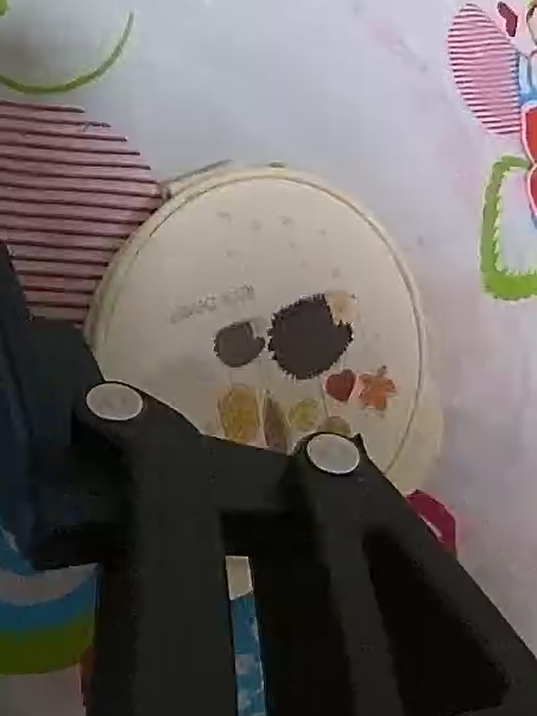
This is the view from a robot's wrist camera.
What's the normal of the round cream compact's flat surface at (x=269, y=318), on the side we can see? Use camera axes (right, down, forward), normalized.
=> (0.49, -0.11, -0.87)
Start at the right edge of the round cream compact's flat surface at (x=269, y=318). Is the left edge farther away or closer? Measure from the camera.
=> Closer.
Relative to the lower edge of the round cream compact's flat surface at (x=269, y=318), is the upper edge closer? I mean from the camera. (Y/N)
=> N
